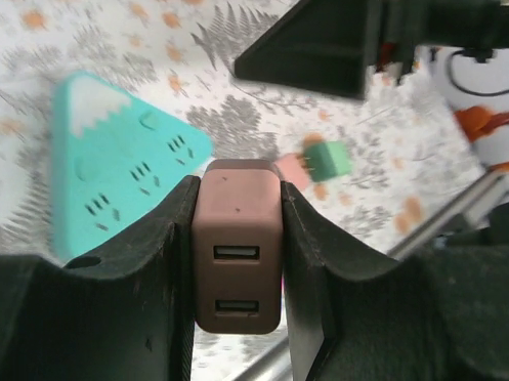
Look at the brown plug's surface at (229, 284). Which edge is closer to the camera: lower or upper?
upper
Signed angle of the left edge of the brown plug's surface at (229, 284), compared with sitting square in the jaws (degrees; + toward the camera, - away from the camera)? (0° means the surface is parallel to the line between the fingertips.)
0
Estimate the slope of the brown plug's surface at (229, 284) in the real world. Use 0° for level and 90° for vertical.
52°
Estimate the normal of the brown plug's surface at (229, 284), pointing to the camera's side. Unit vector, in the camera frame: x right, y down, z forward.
(0.02, 0.38, -0.92)
